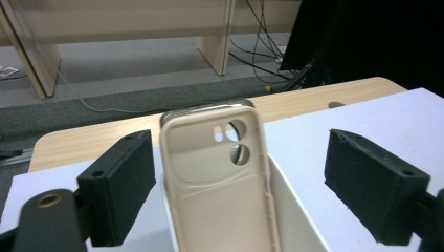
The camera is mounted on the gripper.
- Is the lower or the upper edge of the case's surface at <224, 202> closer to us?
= upper
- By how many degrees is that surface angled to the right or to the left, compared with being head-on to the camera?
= 20 degrees right
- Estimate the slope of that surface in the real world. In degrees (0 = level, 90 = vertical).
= 54 degrees
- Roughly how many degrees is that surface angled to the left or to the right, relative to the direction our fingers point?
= 19 degrees right
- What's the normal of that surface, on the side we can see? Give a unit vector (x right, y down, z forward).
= (0.31, 0.09, -0.95)
